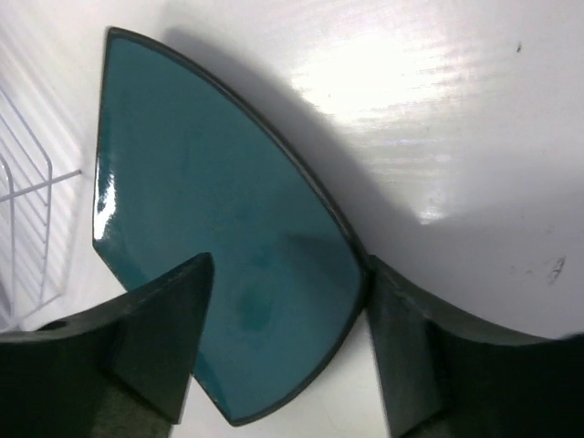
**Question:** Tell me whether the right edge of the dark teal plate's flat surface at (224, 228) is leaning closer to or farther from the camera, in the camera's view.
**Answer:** closer

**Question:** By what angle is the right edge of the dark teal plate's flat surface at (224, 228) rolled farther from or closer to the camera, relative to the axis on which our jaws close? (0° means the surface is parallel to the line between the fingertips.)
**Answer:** closer by 34°

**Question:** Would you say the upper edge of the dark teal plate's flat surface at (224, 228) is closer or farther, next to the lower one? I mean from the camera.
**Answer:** closer

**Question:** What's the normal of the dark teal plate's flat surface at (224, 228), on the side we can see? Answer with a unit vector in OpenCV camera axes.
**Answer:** [-0.58, 0.33, -0.74]

